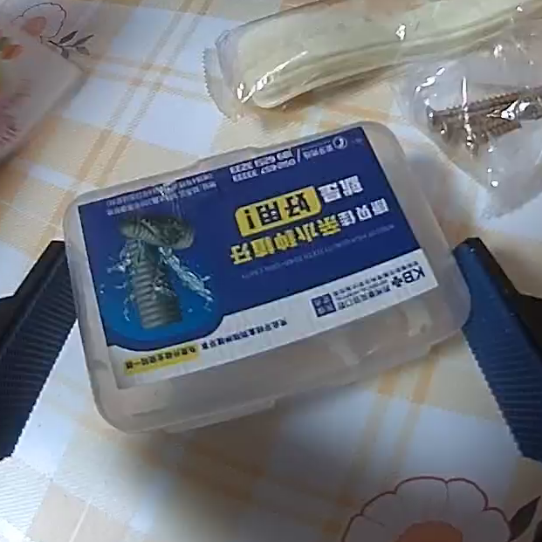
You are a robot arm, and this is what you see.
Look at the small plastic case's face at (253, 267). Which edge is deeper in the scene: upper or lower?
The upper edge
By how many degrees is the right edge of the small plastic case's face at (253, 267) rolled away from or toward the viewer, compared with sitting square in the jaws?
0°
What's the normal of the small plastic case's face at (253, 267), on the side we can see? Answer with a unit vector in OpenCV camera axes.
x=0.01, y=-0.30, z=-0.95
